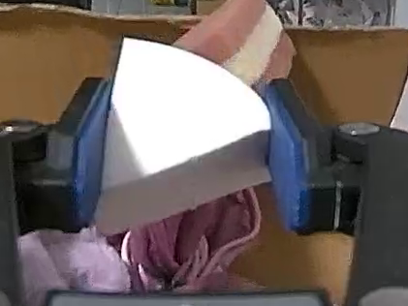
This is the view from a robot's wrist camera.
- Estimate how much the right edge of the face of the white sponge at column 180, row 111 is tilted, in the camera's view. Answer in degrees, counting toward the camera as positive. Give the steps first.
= Normal (right, down, forward): [0.02, -0.62, -0.78]
Result: 0
